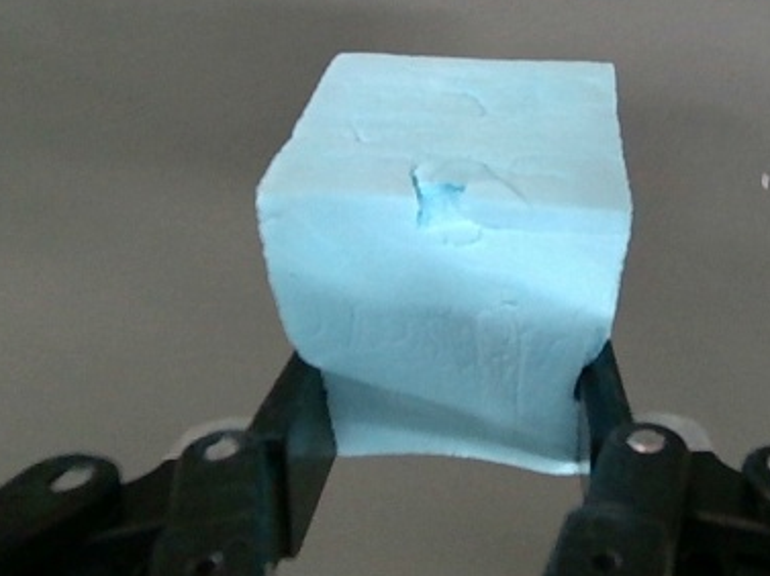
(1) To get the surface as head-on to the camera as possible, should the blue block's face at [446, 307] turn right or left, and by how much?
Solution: turn it 8 degrees right
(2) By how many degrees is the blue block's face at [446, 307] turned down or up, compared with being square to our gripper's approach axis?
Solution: 21 degrees down
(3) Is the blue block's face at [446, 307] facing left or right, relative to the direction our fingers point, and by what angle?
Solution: 3 degrees left
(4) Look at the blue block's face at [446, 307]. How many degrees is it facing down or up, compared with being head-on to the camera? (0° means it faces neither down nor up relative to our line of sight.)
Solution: 40 degrees down
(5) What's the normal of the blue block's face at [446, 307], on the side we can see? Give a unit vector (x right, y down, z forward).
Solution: [-0.16, 0.62, -0.76]
